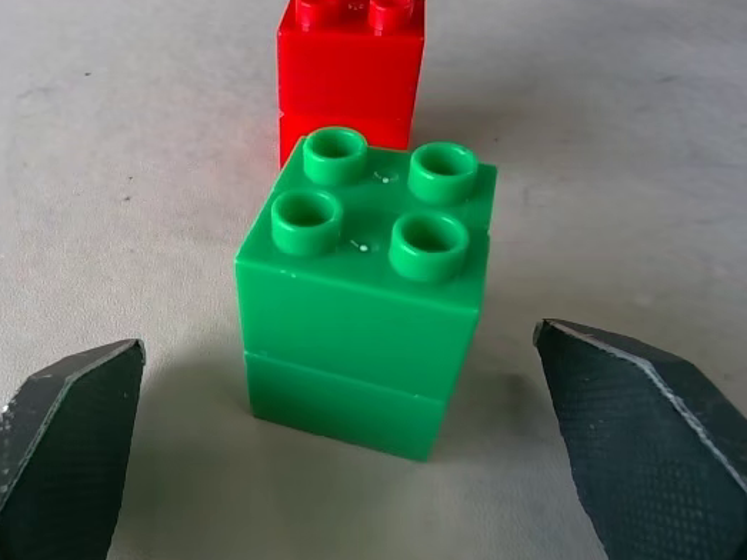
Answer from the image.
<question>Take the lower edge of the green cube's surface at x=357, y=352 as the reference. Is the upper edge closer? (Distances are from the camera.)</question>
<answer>Yes.</answer>
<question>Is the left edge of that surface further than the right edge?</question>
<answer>Yes.</answer>
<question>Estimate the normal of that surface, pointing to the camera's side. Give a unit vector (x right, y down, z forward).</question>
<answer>x=-0.19, y=0.59, z=-0.78</answer>
